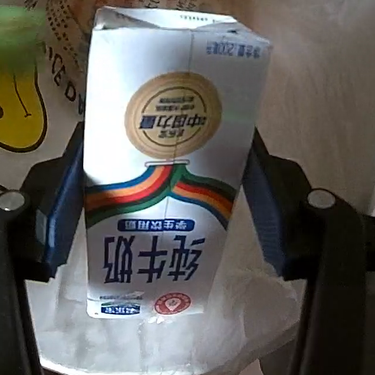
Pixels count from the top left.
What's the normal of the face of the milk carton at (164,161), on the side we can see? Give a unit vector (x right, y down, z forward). [0.18, 0.56, -0.81]
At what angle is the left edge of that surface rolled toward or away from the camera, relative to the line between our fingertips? Toward by 7°
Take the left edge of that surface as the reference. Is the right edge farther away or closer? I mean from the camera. Farther away
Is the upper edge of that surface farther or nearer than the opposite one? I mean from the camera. Nearer
